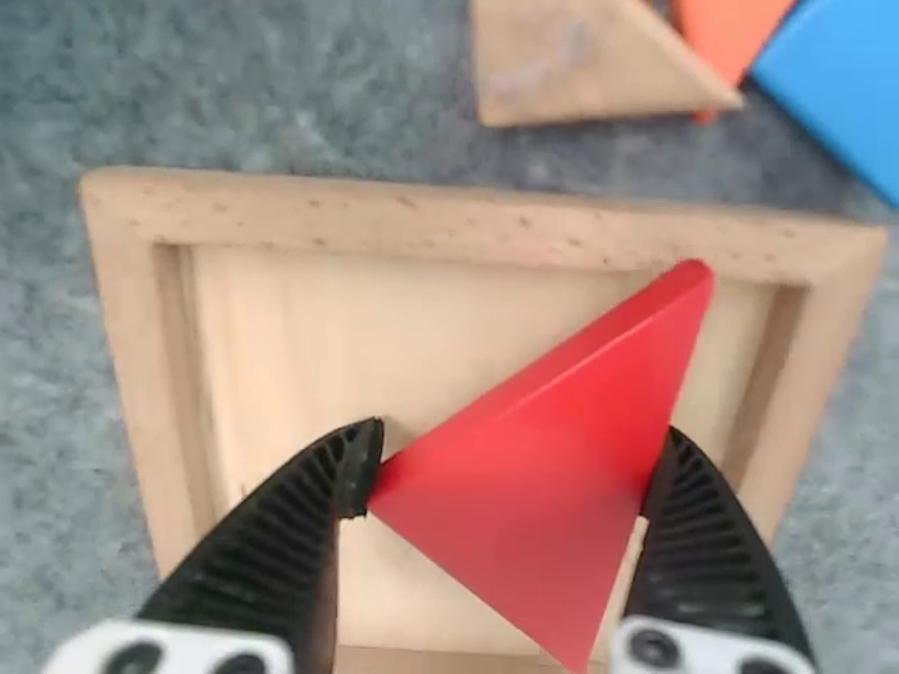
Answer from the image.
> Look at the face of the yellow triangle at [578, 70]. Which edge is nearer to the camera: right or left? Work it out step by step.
Normal (right, down, forward): x=-0.31, y=0.48, z=-0.82
Result: The right edge.
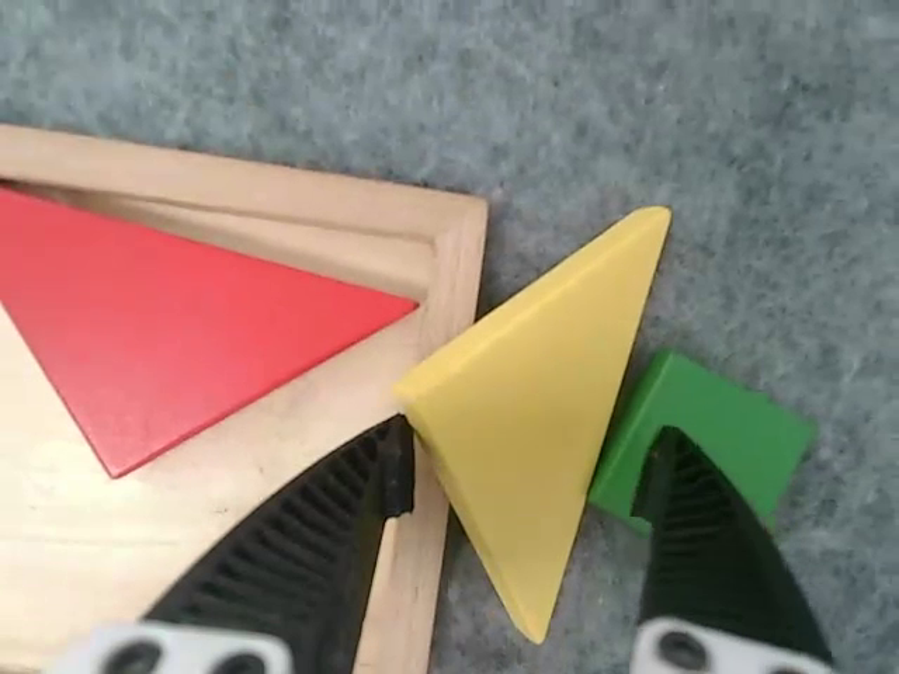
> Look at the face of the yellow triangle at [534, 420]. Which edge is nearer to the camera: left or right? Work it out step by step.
Normal (right, down, forward): x=0.39, y=0.17, z=-0.91
Result: The left edge.
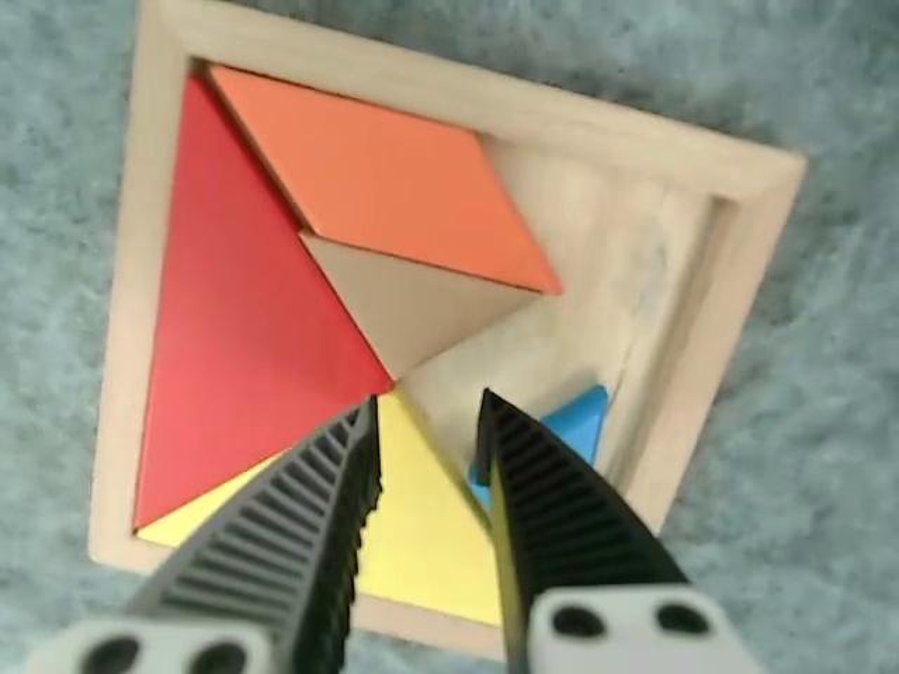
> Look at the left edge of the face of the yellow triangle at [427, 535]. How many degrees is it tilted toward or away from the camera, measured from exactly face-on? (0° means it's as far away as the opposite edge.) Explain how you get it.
Normal (right, down, forward): x=-0.05, y=0.30, z=-0.95
Result: 6 degrees away from the camera.
